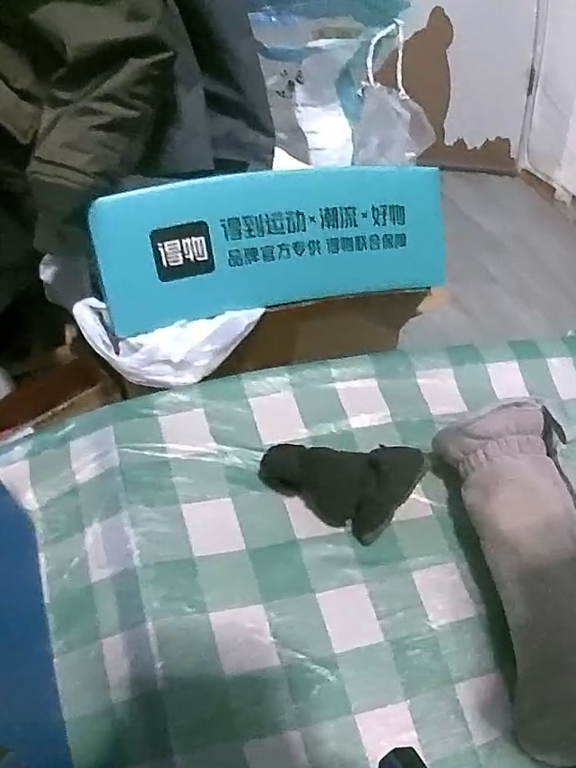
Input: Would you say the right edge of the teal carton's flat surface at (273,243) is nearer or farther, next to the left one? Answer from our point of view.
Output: farther
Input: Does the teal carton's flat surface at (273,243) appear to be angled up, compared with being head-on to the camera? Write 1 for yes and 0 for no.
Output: 0
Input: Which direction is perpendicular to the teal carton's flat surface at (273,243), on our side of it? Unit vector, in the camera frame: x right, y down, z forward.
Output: (0.35, 0.39, -0.85)
